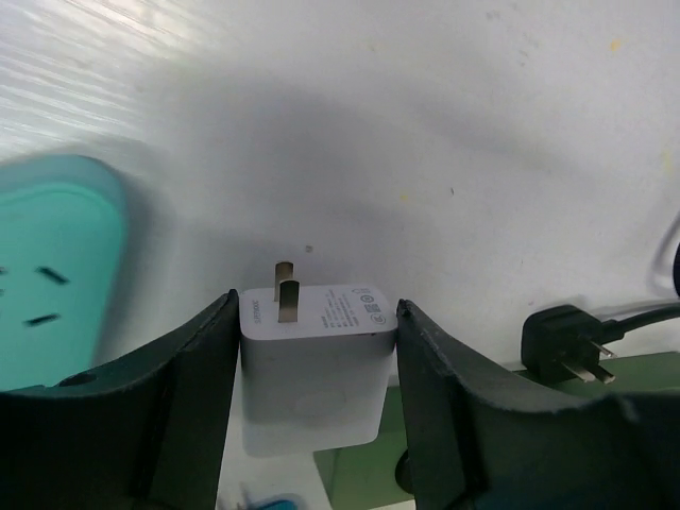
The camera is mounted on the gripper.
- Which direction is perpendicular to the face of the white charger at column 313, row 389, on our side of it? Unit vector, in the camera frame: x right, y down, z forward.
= [0.24, 0.46, -0.85]
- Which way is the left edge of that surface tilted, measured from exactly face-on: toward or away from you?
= toward
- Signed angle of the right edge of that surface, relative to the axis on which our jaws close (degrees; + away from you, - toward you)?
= 14
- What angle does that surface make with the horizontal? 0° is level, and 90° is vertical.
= 7°
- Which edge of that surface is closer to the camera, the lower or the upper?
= upper
